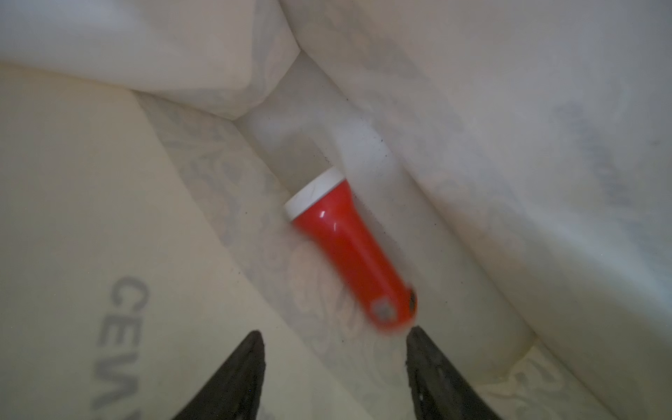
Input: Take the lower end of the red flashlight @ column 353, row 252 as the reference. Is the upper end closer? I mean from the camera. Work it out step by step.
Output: Ends: upper column 306, row 185; lower column 406, row 328
Axis, lower to upper (right, down, forward): x=-0.59, y=-0.80, z=-0.16
Result: yes
